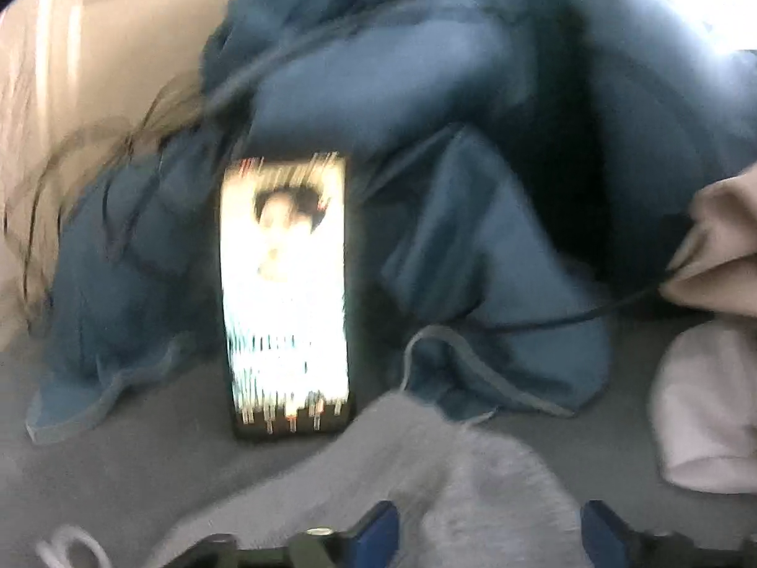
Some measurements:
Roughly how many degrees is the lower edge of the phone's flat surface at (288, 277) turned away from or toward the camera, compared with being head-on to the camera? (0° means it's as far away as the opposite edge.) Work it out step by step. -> Normal (right, down, forward): [0.07, 0.02, -1.00]
Result: 0 deg
